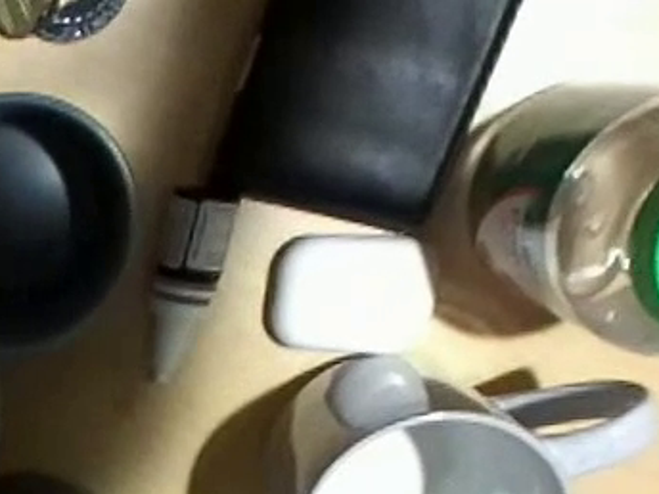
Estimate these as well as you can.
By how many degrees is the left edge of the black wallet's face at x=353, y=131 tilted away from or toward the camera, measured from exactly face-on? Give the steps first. Normal (right, down, forward): x=0.11, y=0.20, z=-0.97
Result: 7 degrees toward
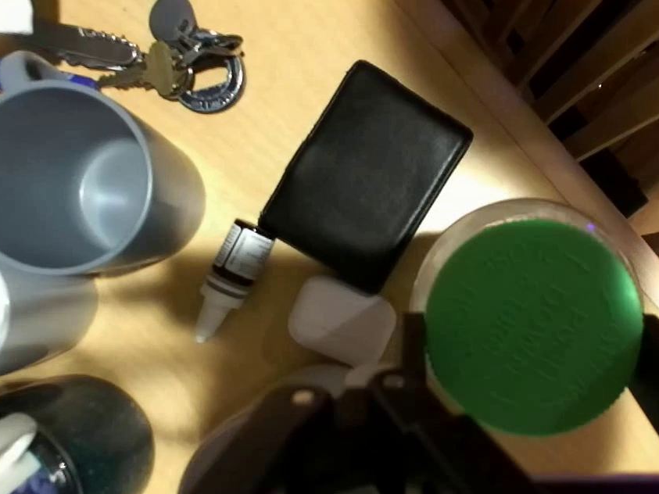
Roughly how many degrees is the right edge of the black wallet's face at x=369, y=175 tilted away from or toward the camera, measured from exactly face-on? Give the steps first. Normal (right, down, forward): x=-0.18, y=0.00, z=-0.98
Result: 7 degrees toward
